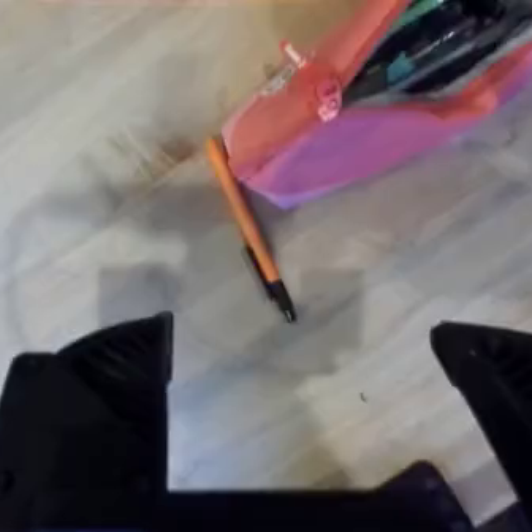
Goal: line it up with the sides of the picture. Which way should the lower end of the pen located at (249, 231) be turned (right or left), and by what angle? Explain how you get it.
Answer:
Ends: lower (291, 322); upper (208, 140)
Result: turn it left by 24°
